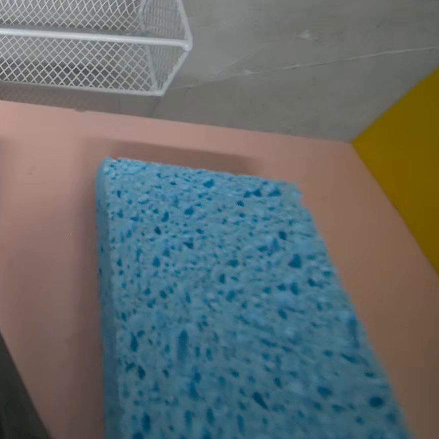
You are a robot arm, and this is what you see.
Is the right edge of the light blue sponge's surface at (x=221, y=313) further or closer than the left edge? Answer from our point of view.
further
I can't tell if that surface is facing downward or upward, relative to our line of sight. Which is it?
up
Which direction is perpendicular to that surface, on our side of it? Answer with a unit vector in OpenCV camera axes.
x=0.43, y=-0.52, z=-0.74
